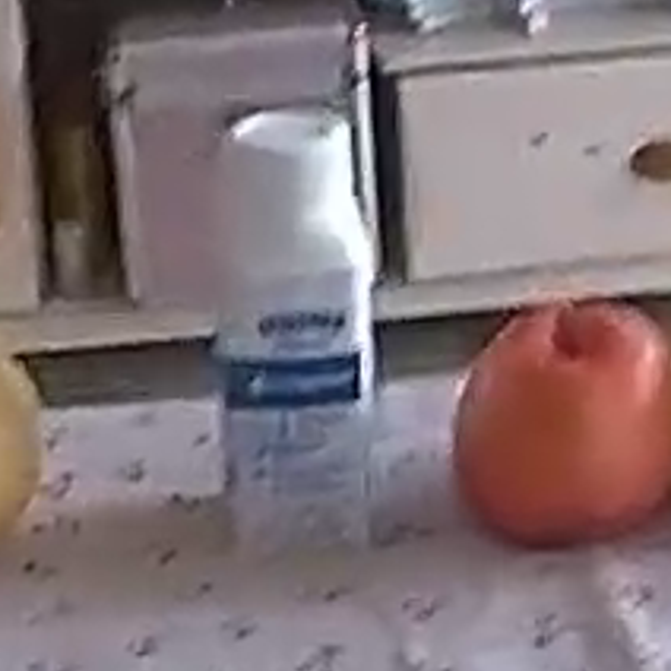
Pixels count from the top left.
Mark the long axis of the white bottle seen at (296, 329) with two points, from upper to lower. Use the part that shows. (289, 108) and (301, 551)
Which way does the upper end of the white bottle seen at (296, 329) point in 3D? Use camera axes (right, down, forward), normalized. (-0.02, -0.95, -0.31)
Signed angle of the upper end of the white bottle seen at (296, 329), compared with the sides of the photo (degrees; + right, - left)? -2
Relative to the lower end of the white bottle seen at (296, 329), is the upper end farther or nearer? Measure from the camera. nearer
